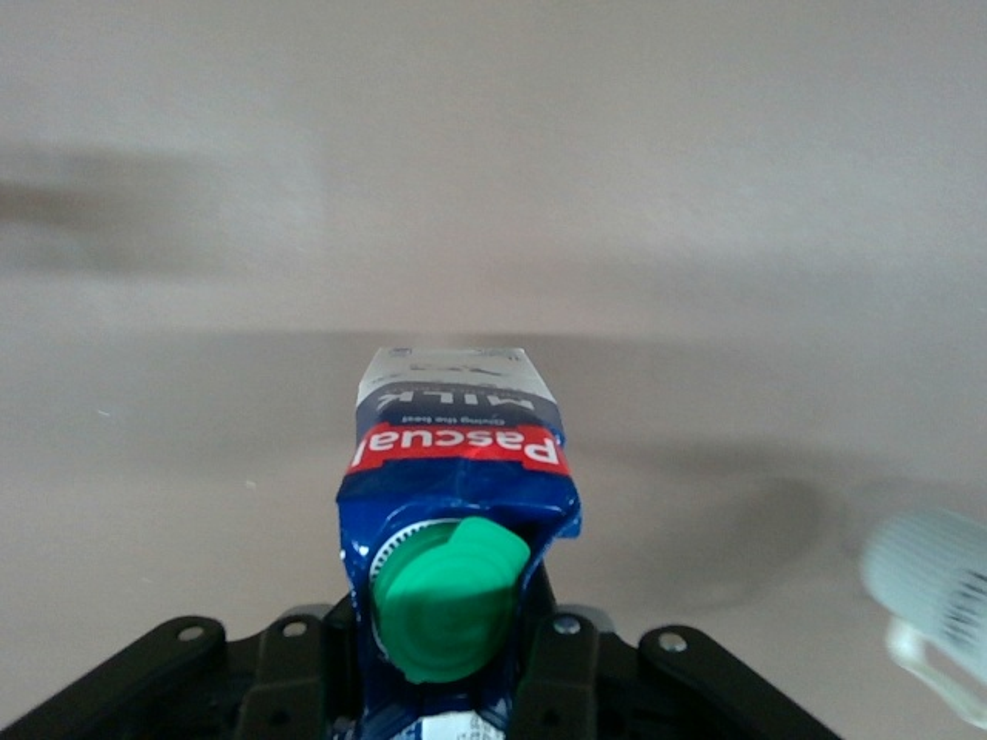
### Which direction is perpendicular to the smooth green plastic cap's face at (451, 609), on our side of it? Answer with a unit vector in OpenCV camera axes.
x=0.17, y=-0.07, z=-0.98

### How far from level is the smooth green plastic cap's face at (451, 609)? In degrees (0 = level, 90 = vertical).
17°

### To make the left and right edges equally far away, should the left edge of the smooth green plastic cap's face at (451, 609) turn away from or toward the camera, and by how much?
turn it 6° away from the camera

